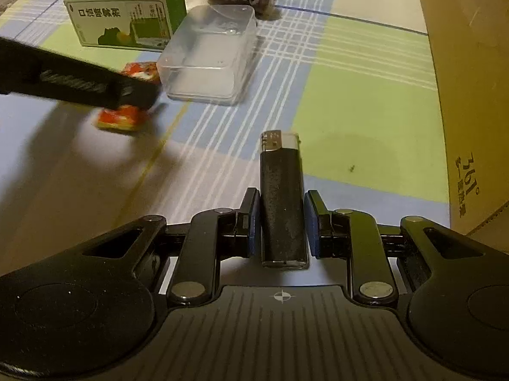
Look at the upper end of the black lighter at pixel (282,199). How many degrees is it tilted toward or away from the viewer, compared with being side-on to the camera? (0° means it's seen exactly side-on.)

28° away from the viewer

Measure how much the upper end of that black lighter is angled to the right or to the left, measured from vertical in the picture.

3° to the left

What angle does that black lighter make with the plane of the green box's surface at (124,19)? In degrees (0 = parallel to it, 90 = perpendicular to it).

77°

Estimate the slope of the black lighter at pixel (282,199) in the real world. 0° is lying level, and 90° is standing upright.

2°

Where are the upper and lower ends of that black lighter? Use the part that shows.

(279,130) and (286,269)

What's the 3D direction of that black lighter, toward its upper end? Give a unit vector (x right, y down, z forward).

(0.00, -0.88, 0.47)

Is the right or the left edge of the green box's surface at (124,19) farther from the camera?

the left edge

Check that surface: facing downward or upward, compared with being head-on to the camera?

downward

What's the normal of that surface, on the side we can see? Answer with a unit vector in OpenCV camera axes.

(-0.23, 0.85, -0.47)

